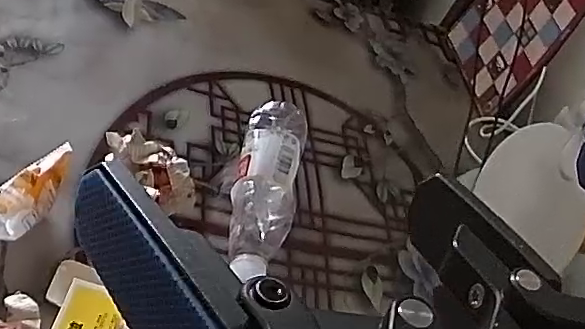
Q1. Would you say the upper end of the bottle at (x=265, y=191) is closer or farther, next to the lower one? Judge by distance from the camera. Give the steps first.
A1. Ends: upper (x=278, y=100); lower (x=246, y=281)
Axis, lower to upper (right, down, forward): [0.08, -0.84, 0.53]
Result: Farther.

